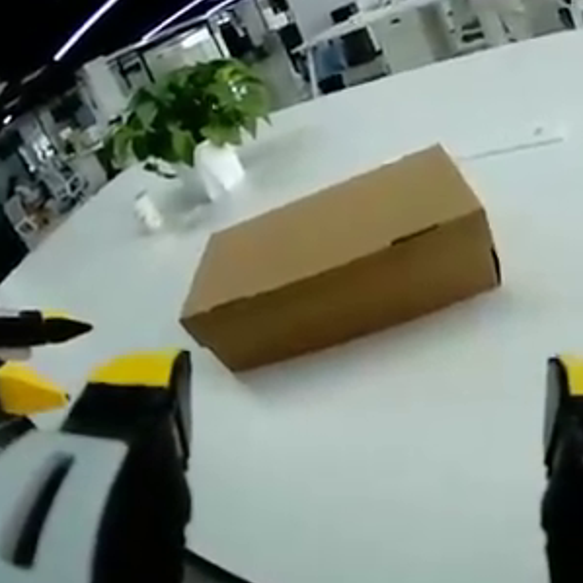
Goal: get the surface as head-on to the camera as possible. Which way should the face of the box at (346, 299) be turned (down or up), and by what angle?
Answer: Turn it 44° up.
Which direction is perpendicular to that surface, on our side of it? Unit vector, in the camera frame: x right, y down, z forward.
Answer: [-0.05, 0.67, -0.74]
